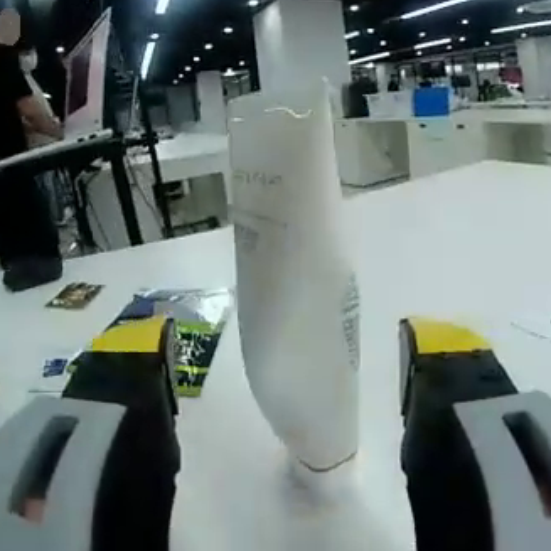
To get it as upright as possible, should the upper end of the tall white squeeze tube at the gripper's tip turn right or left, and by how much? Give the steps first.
Ends: upper (275, 85); lower (314, 476)
Axis, lower to upper (right, down, forward): x=-0.10, y=-0.92, z=-0.37
Up: x=-0.13, y=-0.89, z=-0.44
Result: Turn it 1 degree left
